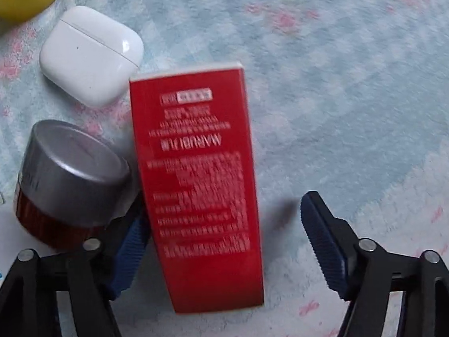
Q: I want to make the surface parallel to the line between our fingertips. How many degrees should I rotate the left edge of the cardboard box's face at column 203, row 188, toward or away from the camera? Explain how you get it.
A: Normal (right, down, forward): [0.04, 0.23, -0.97]
Line between the fingertips: [1.00, 0.00, 0.00]
Result: turn it away from the camera by 3 degrees
